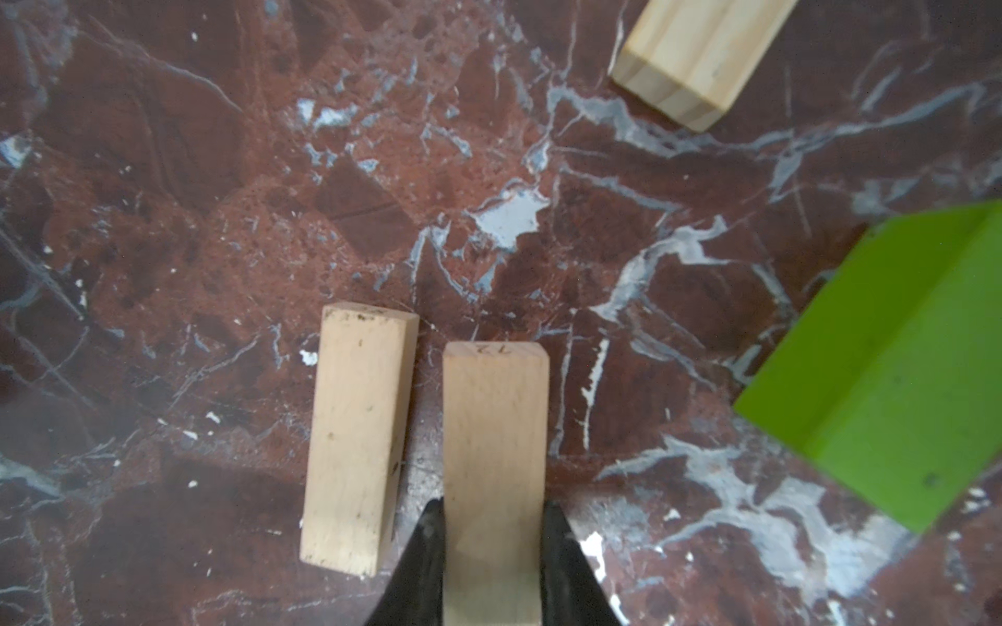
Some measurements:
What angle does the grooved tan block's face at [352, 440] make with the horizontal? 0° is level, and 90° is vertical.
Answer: 1 deg
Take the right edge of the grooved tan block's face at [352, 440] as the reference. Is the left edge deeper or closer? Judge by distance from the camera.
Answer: deeper
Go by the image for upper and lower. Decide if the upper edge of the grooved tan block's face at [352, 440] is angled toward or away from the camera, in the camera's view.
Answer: toward
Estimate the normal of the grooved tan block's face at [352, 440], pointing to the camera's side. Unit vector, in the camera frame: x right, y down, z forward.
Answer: x=-0.08, y=0.10, z=-0.99
